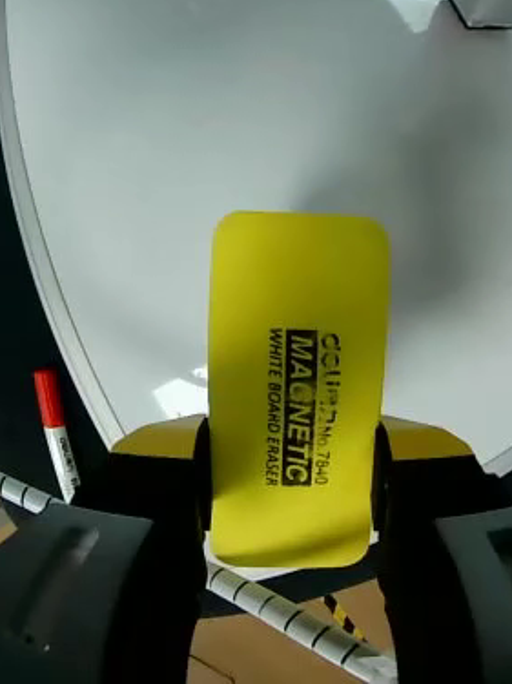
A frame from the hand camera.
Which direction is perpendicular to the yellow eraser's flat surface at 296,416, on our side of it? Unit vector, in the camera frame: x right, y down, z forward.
[-0.08, 0.11, -0.99]
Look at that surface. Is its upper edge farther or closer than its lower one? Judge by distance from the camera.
closer
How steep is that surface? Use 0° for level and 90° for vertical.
4 deg
